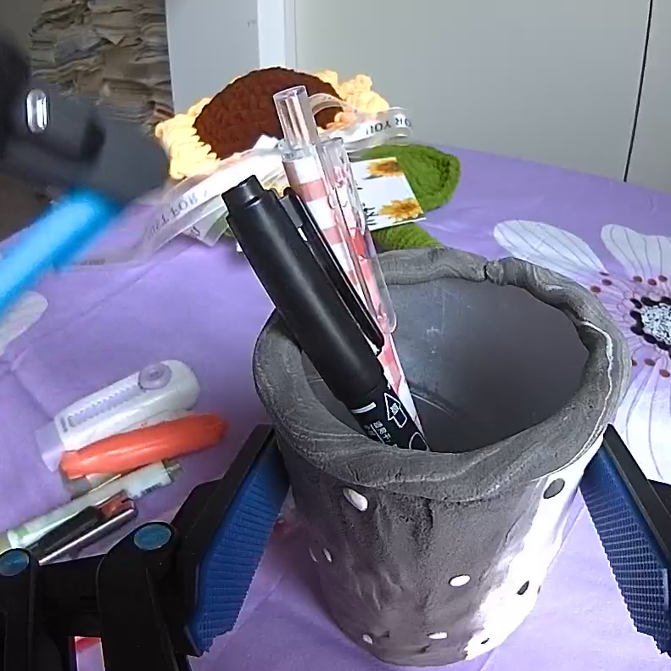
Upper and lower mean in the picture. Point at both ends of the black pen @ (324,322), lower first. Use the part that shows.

(413,459) and (241,182)

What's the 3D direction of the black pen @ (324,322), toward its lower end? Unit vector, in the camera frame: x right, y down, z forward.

(0.50, 0.80, 0.34)

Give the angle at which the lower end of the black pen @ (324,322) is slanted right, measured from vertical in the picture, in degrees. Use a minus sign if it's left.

32

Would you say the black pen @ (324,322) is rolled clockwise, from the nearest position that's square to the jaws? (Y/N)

N

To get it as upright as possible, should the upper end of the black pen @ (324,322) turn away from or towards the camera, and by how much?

Turn it towards the camera by 16 degrees.

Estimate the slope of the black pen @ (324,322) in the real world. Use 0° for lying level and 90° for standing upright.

61 degrees.

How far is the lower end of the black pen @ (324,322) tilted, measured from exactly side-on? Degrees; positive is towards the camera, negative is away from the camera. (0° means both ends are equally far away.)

-20

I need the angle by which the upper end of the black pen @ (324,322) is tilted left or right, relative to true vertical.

Left by 26 degrees.

